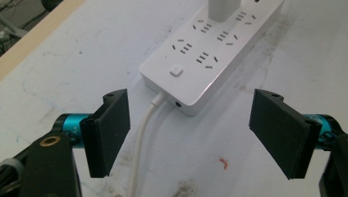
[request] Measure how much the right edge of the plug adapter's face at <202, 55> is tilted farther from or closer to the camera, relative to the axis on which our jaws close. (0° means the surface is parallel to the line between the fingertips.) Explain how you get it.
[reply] Normal (right, down, forward): (-0.12, -0.48, -0.87)
Line between the fingertips: (1.00, 0.01, 0.00)
Result: 7 degrees closer
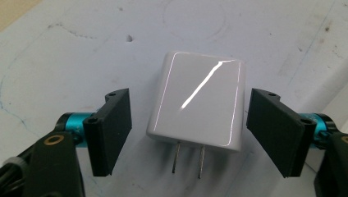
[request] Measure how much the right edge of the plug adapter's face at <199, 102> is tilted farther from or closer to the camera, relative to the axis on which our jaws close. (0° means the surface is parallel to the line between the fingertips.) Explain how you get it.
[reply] Normal (right, down, forward): (-0.04, -0.37, -0.93)
Line between the fingertips: (1.00, 0.01, 0.00)
Result: 2 degrees closer
